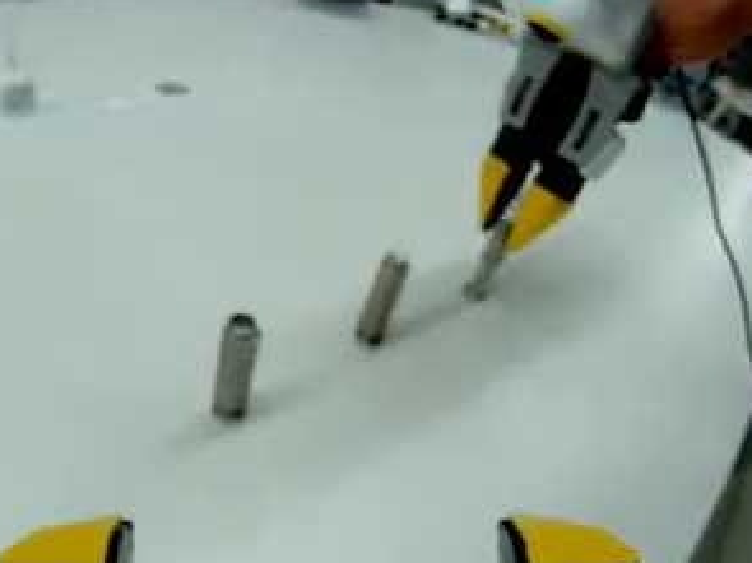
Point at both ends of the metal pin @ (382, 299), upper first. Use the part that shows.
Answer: (399, 254) and (364, 344)
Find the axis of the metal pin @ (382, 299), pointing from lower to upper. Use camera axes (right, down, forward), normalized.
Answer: x=0.28, y=-0.76, z=-0.59
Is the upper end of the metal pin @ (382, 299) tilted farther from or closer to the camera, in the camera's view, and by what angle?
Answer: 38° closer
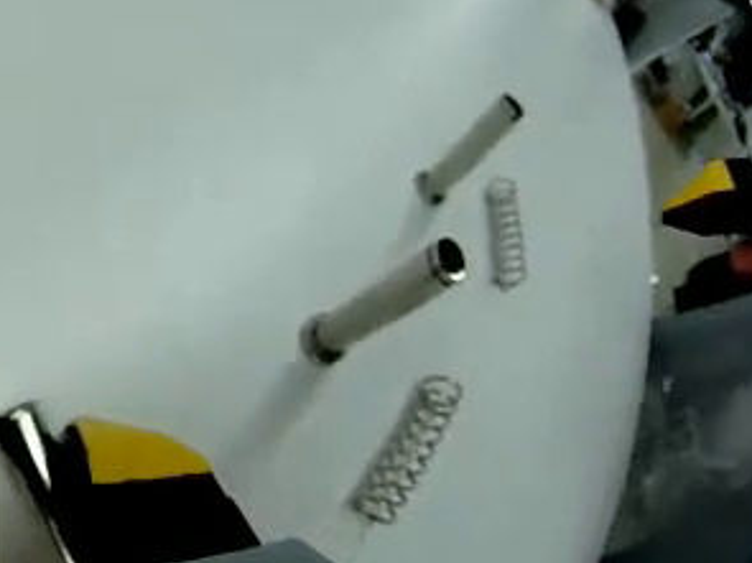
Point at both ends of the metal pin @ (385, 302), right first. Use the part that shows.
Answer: (462, 250) and (305, 349)
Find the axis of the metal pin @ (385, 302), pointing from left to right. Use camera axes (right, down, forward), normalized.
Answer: x=0.63, y=-0.39, z=-0.67
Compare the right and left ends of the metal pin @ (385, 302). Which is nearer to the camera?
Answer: right
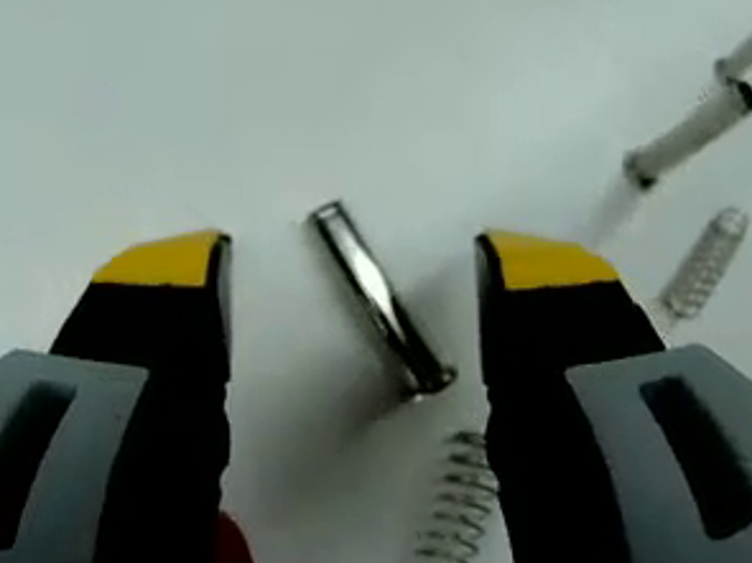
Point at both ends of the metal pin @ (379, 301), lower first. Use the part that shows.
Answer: (436, 394) and (325, 204)
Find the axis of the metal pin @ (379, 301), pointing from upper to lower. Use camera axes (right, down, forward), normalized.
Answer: x=0.48, y=0.87, z=-0.05
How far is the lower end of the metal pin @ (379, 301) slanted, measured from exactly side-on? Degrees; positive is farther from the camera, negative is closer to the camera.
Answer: -1
